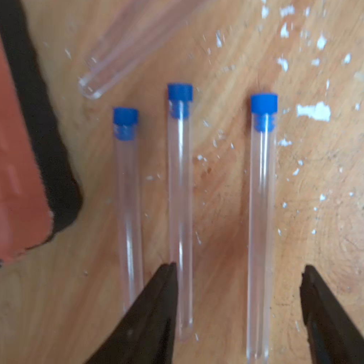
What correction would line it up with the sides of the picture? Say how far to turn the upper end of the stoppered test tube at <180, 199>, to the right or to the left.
turn it 2 deg to the right

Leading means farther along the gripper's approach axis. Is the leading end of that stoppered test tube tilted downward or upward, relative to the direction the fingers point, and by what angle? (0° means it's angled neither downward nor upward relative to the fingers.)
68 deg upward

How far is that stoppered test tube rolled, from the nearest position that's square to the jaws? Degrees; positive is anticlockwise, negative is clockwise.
1

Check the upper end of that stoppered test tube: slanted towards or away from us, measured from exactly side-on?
towards us

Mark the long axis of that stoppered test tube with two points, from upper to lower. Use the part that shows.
<176, 83> and <186, 339>

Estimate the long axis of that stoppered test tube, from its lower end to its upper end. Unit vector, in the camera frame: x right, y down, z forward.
(-0.05, -0.97, -0.23)

